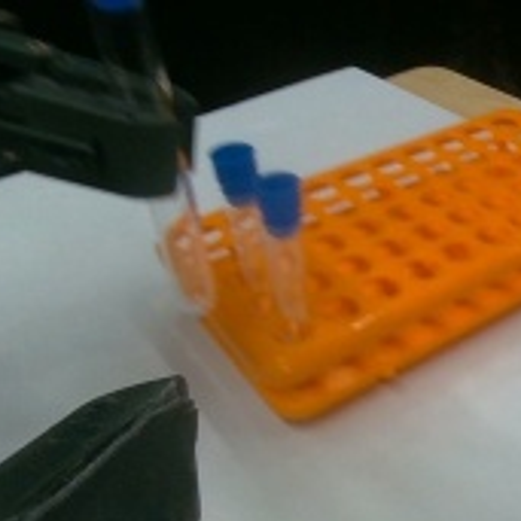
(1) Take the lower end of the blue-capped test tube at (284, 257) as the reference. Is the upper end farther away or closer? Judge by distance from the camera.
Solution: Closer.
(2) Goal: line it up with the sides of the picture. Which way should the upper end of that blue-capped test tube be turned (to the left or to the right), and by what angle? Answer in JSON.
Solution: {"turn": "right", "degrees": 7}
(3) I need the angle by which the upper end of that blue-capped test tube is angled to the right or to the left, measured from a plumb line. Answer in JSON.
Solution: {"direction": "right", "degrees": 4}
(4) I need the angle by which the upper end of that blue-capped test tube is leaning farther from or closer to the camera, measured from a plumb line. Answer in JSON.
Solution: {"direction": "closer", "degrees": 4}
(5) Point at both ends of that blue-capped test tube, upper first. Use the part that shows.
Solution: (275, 172) and (294, 339)
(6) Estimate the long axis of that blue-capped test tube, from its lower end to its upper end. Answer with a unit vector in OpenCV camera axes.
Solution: (-0.10, -0.78, -0.62)
